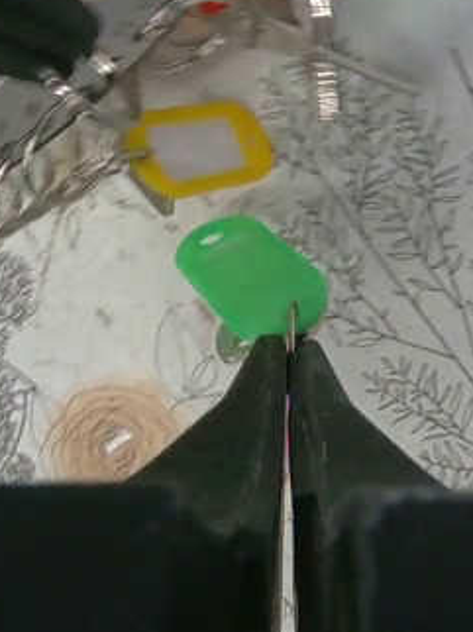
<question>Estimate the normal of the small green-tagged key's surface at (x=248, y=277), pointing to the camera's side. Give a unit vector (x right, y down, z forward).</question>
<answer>[-0.32, -0.75, -0.58]</answer>
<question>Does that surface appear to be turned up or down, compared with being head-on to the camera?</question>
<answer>Up</answer>
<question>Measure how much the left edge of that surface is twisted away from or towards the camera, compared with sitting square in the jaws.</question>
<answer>Away from the camera by 16°</answer>
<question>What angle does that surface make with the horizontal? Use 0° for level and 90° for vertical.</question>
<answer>62°</answer>
